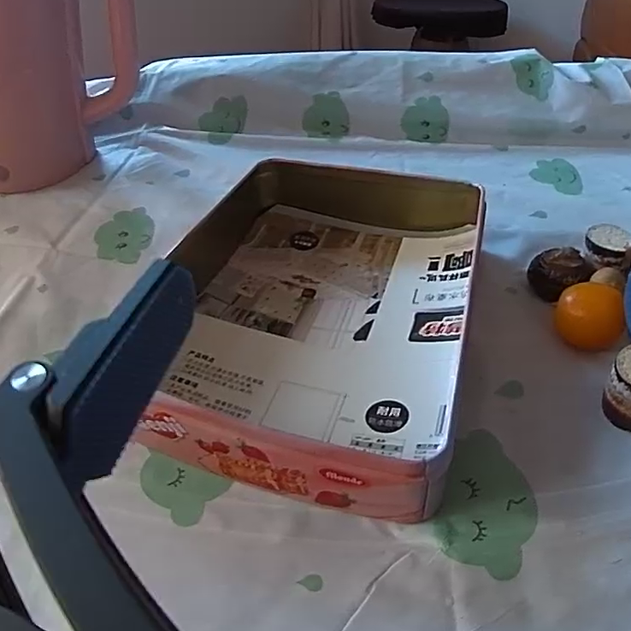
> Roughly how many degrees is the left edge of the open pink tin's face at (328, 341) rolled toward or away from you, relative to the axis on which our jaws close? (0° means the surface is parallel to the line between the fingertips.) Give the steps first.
Normal (right, down, forward): [-0.07, -0.73, -0.68]
Line between the fingertips: [0.99, 0.03, -0.16]
Result: 1° toward
